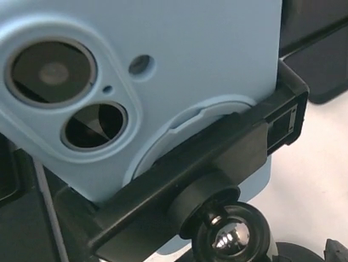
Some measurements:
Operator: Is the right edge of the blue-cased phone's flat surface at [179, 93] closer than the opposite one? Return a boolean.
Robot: false
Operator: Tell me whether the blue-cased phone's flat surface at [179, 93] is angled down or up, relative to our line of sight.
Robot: down
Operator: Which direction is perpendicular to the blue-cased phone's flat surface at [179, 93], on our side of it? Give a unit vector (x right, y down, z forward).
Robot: (0.51, 0.54, -0.67)
